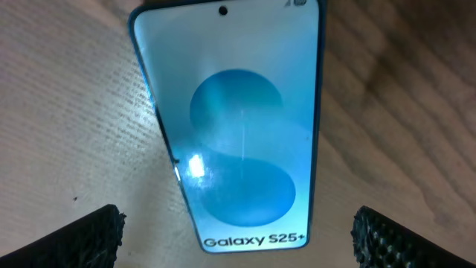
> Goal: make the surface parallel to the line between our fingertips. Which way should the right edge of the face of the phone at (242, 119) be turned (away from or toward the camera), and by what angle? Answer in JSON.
{"turn": "toward", "degrees": 1}
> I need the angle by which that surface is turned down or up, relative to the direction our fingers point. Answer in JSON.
{"direction": "down", "degrees": 5}
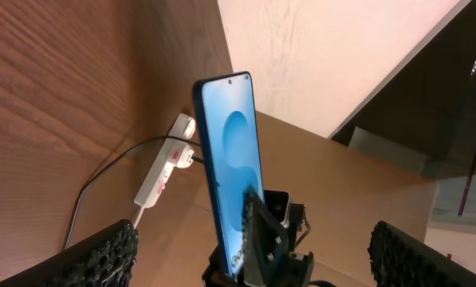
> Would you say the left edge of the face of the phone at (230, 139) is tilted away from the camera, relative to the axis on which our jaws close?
no
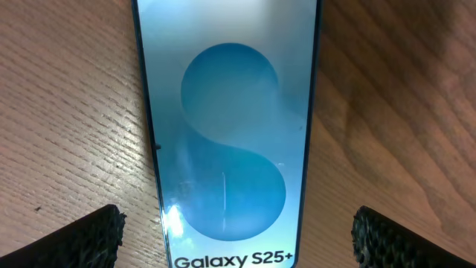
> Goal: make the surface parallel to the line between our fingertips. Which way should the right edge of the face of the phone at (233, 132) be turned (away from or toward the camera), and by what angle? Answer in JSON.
{"turn": "toward", "degrees": 6}
